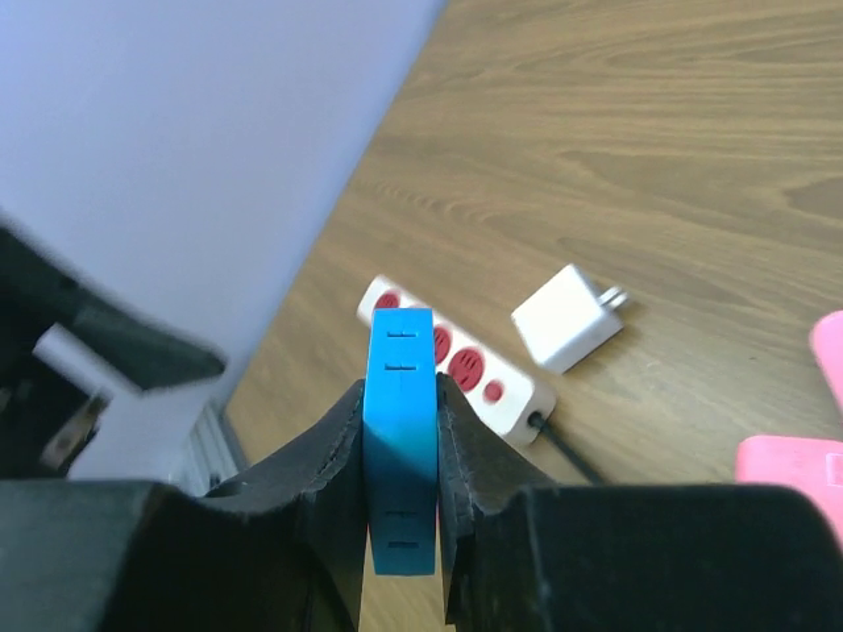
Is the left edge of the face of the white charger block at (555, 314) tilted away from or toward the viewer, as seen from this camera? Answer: Away
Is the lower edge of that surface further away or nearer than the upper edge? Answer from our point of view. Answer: Nearer
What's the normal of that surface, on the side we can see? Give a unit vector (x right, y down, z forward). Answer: [-0.71, -0.35, -0.62]
